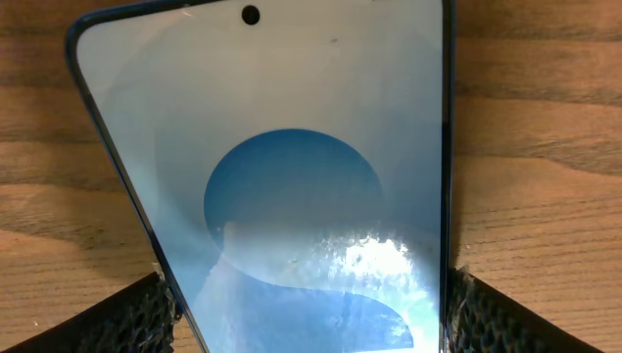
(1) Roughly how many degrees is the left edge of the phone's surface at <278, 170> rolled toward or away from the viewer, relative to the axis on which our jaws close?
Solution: toward by 2 deg
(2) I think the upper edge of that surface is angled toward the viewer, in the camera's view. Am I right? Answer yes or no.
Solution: yes
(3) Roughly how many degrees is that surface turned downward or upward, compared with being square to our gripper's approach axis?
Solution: up by 4 deg
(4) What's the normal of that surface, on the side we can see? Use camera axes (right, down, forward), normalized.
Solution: (0.02, 0.38, -0.92)
